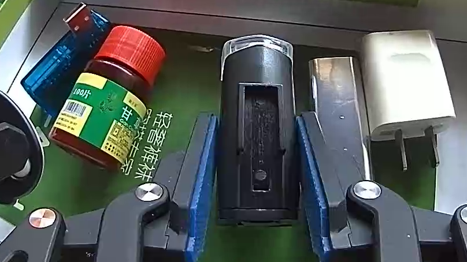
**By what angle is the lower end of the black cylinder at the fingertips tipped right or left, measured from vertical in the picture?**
right by 1°

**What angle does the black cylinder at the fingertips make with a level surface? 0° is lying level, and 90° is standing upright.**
6°

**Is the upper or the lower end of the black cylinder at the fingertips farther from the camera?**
upper

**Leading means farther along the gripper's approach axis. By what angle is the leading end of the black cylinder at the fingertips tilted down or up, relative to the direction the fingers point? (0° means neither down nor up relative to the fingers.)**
up by 44°

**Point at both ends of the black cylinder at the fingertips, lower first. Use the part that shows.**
(259, 224) and (255, 37)

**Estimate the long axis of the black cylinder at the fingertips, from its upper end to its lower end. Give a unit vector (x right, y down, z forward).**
[-0.01, 0.96, -0.27]

